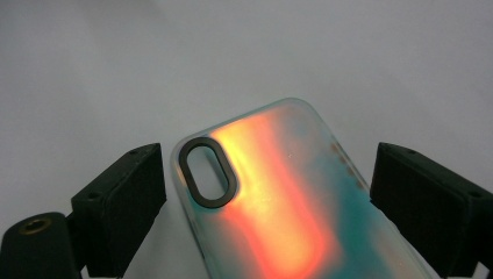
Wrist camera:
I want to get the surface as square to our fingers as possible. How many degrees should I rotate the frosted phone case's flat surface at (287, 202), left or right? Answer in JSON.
{"turn": "left", "degrees": 4}
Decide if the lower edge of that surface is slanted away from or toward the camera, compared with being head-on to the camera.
toward
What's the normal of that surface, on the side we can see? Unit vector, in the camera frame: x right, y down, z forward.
[0.06, -0.43, -0.90]
